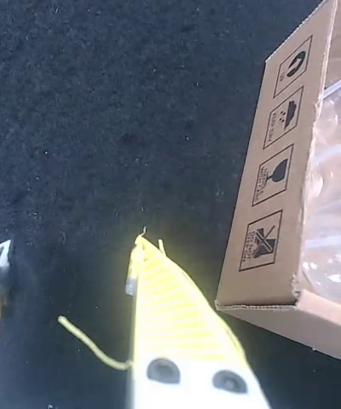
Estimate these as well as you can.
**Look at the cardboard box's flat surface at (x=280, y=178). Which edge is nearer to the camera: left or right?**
Right.

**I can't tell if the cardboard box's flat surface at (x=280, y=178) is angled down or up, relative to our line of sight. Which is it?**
Up.

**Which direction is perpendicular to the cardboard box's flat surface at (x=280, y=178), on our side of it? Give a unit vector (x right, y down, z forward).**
(-0.89, -0.36, -0.28)

